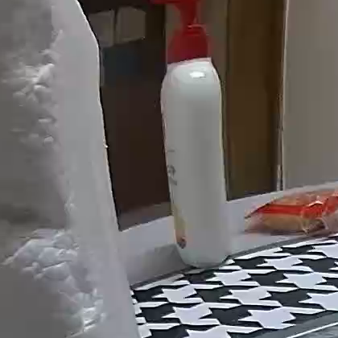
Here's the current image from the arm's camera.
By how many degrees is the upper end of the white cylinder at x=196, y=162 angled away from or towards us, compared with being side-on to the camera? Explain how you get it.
Ends: upper x=194, y=58; lower x=205, y=267
Axis, lower to upper (right, down, forward): (-0.14, -0.98, -0.12)
Result: 7 degrees towards
